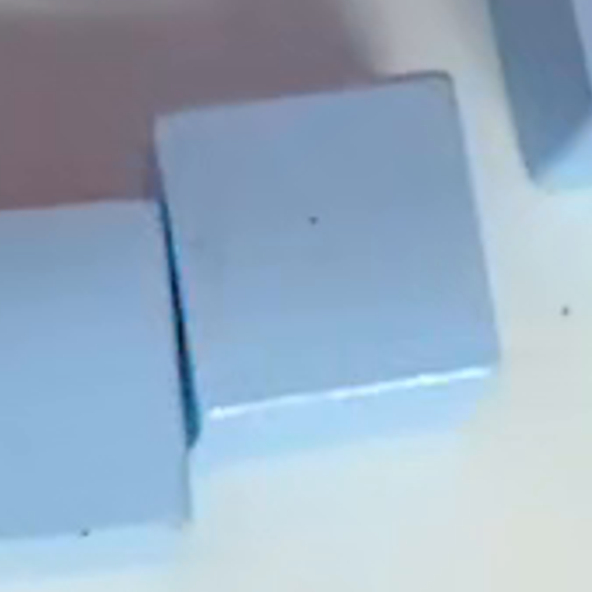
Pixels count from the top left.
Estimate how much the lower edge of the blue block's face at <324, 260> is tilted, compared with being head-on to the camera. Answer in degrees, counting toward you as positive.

10

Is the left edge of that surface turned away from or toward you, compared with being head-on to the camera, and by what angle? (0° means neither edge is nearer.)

Toward me by 7°.

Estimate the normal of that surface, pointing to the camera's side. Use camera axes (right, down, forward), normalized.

(0.10, -0.16, -0.98)

